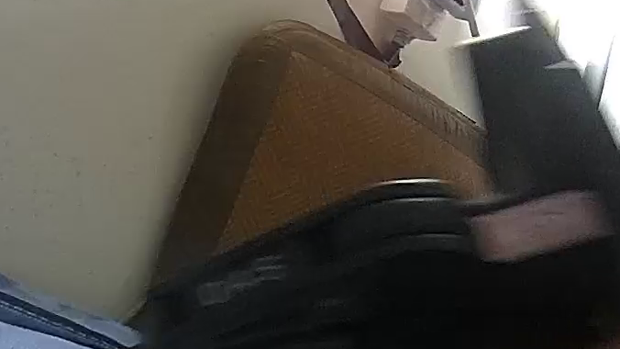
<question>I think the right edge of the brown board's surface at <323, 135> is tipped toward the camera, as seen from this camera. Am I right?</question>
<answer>Nope.</answer>
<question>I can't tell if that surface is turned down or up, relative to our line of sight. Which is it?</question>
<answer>Down.</answer>
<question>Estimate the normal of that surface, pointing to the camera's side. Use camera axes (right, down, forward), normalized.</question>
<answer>[0.64, 0.24, -0.73]</answer>
